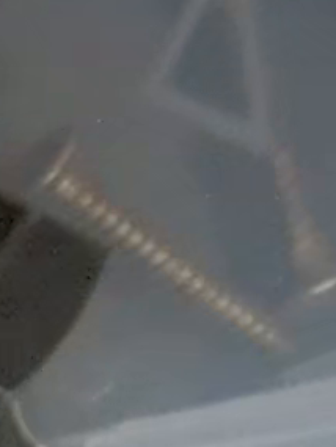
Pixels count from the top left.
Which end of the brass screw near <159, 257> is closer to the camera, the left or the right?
the right end

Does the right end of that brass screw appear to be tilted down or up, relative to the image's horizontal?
down

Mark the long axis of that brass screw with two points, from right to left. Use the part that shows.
<289, 352> and <37, 167>

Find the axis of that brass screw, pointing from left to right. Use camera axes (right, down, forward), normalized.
[0.65, 0.59, -0.48]

